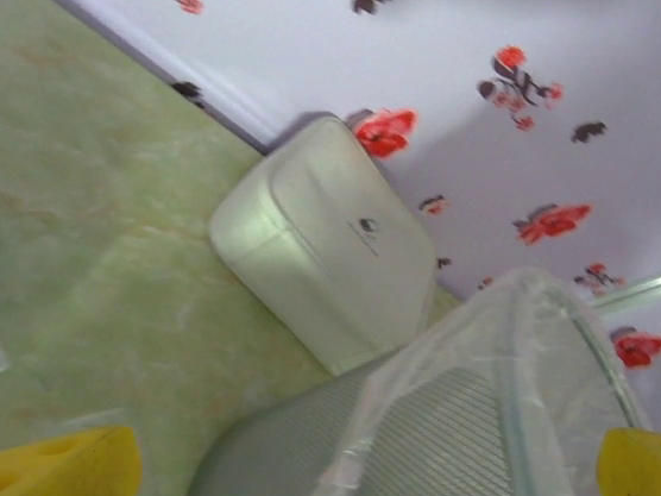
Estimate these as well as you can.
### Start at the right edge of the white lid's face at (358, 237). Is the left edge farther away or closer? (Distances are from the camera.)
Closer.

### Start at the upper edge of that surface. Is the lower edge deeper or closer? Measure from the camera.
Closer.

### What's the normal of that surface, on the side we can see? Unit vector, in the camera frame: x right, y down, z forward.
(0.72, -0.39, -0.57)

